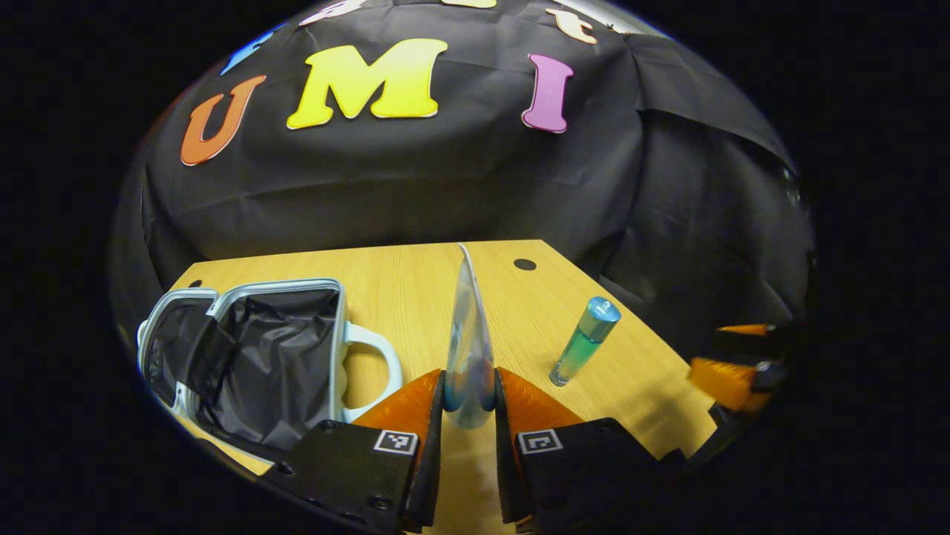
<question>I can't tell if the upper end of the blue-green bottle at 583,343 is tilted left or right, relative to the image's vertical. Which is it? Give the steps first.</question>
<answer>Ends: upper 609,299; lower 554,384
Result: Right</answer>
